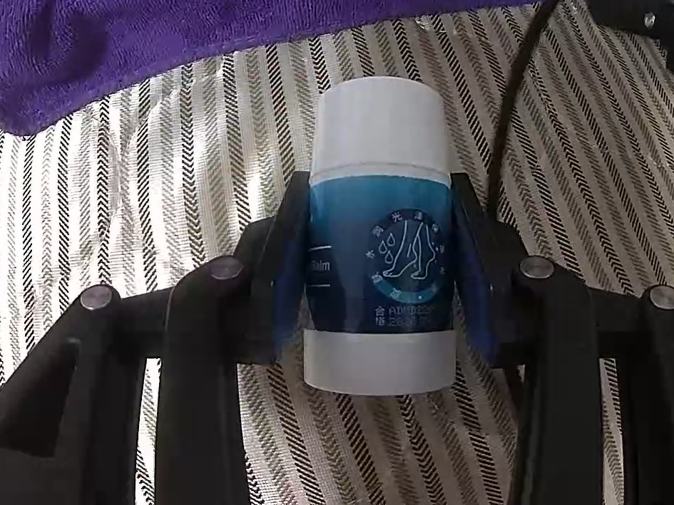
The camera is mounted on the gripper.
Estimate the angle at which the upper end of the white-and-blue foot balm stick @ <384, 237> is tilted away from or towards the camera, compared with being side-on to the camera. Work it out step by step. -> Ends: upper <380, 77>; lower <388, 395>
Axis, lower to upper (right, down, forward): x=0.00, y=-1.00, z=0.04
Result: 5 degrees away from the camera
